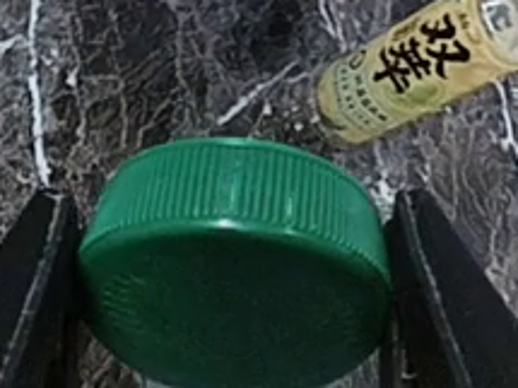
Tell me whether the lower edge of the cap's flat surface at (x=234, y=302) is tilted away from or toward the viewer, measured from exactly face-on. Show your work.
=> Normal (right, down, forward): x=-0.02, y=0.71, z=-0.71
Result: away
